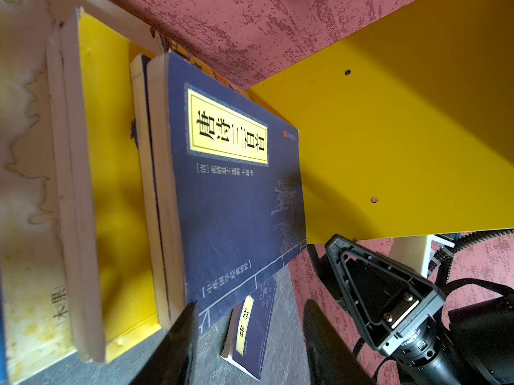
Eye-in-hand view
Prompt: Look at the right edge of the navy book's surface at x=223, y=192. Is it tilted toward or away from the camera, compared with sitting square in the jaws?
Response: away

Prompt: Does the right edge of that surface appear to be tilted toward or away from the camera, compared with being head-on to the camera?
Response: away

